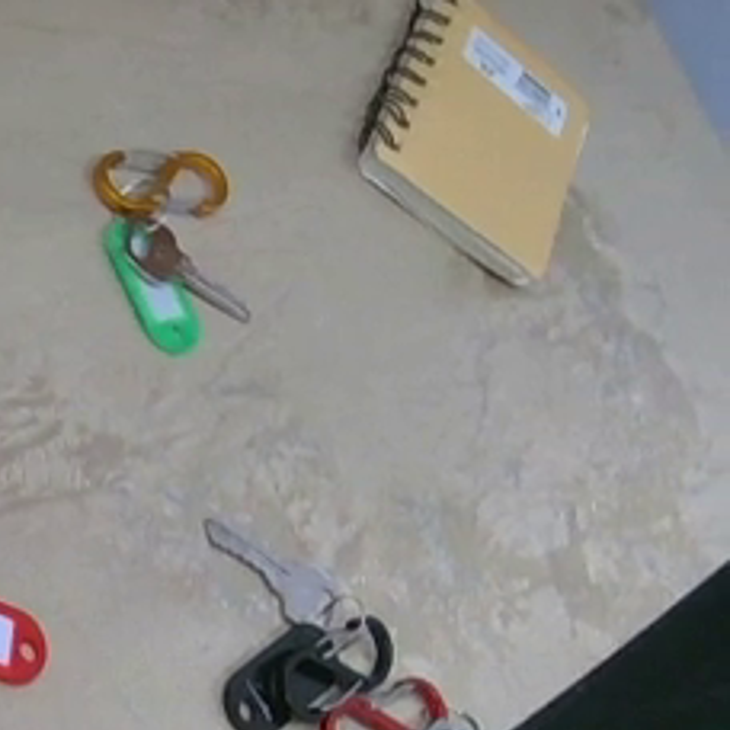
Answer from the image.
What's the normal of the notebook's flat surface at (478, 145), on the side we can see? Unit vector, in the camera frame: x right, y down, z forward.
[0.69, -0.45, -0.57]
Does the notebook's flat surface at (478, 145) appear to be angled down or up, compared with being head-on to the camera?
up
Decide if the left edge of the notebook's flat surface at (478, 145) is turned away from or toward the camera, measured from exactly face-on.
toward
